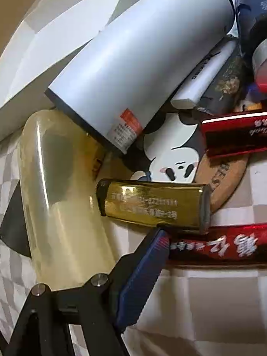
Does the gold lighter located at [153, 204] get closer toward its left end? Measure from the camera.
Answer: No
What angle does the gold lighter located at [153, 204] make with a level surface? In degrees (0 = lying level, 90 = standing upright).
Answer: 1 deg
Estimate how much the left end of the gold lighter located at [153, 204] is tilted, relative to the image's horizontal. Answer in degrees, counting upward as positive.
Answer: 6
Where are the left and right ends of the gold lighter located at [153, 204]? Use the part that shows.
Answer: [95, 197] and [211, 209]
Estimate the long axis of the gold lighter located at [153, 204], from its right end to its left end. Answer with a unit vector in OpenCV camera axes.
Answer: [-0.74, -0.02, 0.68]
